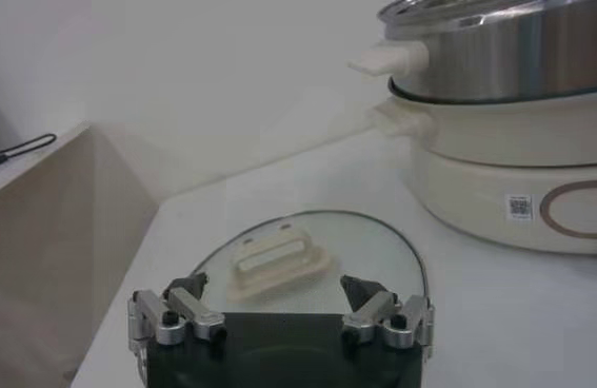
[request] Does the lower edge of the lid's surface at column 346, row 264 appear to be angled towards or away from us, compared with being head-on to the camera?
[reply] Towards us
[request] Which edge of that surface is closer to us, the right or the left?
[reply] The right edge
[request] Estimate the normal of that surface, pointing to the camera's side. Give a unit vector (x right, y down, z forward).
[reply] (-0.26, -0.83, -0.49)
